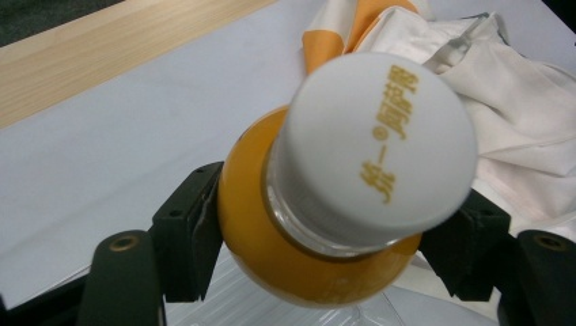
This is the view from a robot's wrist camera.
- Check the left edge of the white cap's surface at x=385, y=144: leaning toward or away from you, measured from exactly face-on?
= Toward
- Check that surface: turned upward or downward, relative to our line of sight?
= Up
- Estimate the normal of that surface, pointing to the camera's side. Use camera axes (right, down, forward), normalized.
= x=0.08, y=-0.27, z=-0.96
